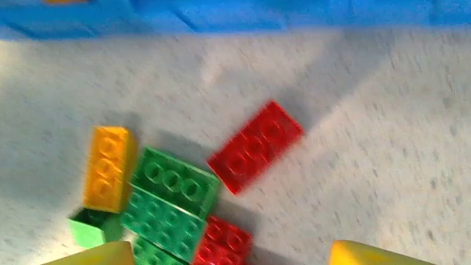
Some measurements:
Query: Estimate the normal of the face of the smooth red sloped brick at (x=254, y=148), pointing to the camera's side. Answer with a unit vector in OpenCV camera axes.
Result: [-0.28, -0.11, -0.95]
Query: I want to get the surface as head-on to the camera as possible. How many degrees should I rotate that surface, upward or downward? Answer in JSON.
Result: {"turn": "down", "degrees": 4}
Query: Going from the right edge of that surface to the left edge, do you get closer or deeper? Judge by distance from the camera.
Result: Deeper
